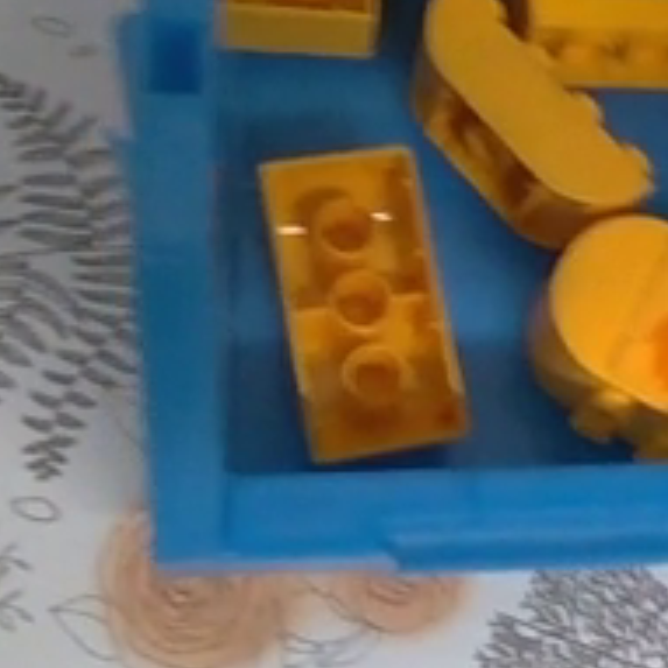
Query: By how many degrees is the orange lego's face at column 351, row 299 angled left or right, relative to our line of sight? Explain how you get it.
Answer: Normal (right, down, forward): (0.11, -0.21, -0.97)
Result: right by 7°
